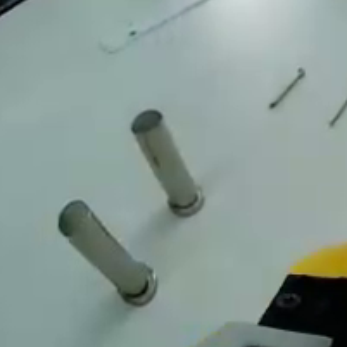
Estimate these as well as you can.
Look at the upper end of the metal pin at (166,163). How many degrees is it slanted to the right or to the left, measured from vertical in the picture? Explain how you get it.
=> Ends: upper (142,113); lower (194,212)
Result: 28° to the left
